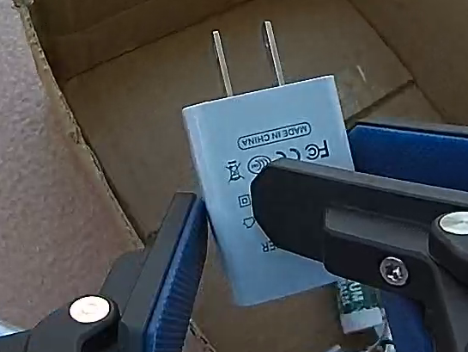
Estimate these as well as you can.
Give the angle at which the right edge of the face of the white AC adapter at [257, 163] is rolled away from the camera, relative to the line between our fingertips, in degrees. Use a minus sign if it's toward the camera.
9

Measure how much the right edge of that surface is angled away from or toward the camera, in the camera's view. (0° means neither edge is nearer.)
away by 6°

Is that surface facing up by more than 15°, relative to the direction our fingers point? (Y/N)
Y

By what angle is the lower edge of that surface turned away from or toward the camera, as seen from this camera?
toward by 4°

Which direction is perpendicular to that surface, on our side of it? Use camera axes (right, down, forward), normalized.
[0.07, -0.05, -1.00]

